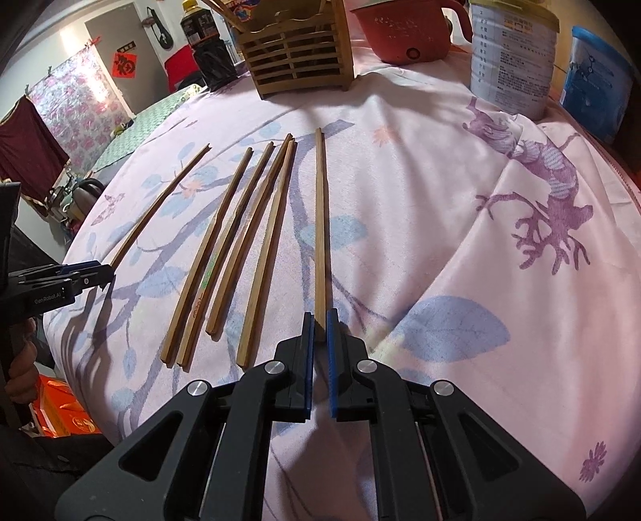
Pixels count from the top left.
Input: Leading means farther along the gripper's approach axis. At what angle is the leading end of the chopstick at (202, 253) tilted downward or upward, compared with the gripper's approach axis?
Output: up by 44 deg
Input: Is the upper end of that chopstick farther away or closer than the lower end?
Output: farther away
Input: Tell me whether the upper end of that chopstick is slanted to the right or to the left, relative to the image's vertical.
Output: right
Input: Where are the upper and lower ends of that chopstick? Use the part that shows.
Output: (253, 149) and (167, 363)
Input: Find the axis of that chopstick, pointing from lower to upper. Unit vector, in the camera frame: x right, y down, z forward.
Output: [0.14, -0.86, 0.49]
